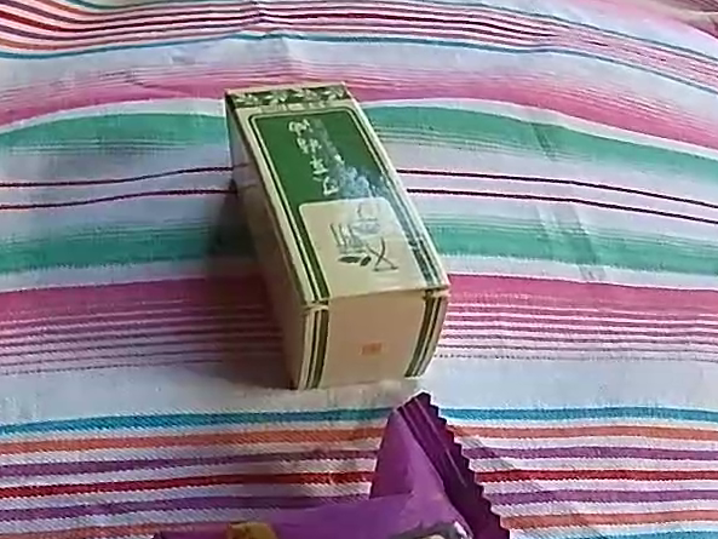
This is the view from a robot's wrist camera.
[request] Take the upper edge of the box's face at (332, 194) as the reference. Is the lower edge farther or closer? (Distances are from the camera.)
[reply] closer
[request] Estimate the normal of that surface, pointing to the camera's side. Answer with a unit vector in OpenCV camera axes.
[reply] [0.11, -0.66, -0.74]
